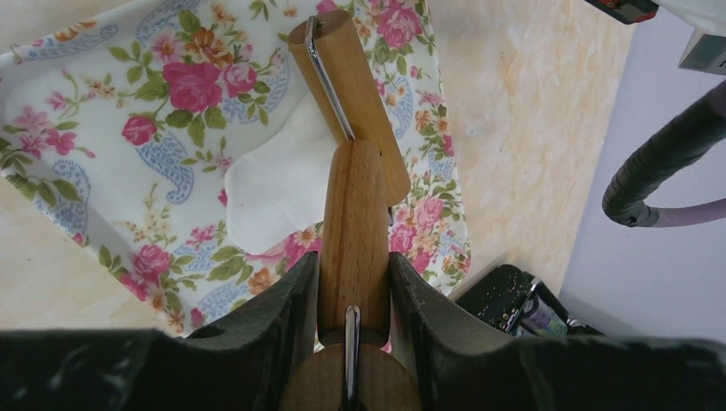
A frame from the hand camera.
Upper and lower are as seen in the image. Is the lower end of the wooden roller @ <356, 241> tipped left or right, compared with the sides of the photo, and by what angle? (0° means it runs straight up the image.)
0 deg

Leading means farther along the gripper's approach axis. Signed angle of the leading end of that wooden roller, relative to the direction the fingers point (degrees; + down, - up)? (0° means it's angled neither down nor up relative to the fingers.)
1

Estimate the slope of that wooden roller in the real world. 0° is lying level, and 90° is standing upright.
47 deg

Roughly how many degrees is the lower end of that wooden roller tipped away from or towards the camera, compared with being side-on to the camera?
Towards by 39 deg

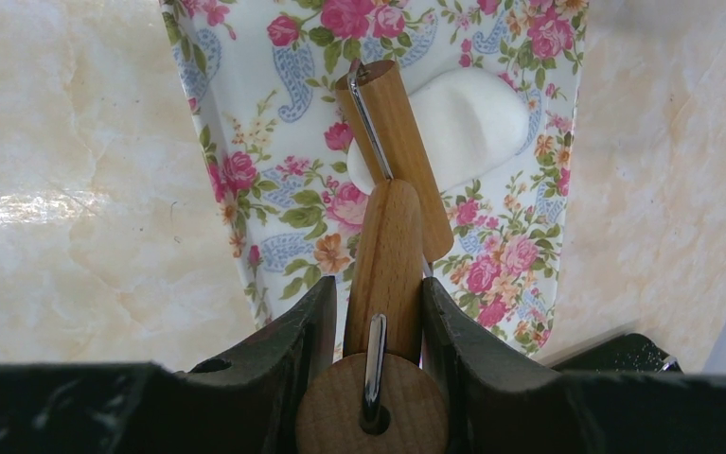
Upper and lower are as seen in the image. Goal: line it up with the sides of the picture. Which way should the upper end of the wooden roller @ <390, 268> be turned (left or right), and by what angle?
Turn it left by 7 deg

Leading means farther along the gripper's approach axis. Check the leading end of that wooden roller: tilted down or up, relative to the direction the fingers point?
Down

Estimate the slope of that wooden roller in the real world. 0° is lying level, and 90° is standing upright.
57 deg

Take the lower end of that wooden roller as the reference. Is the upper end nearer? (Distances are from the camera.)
No

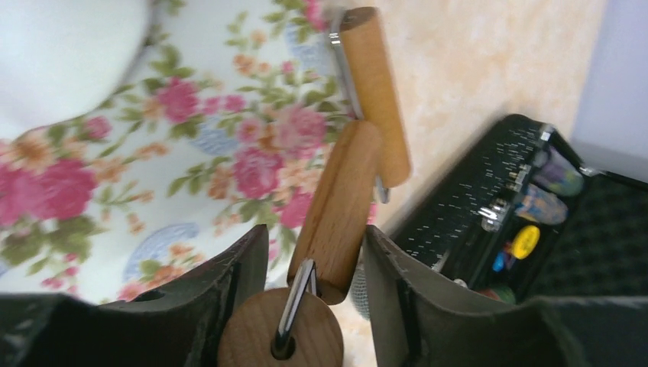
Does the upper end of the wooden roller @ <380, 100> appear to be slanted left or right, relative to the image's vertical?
Left

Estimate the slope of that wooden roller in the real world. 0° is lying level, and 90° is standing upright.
5 deg

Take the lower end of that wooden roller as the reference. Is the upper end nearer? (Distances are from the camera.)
Yes

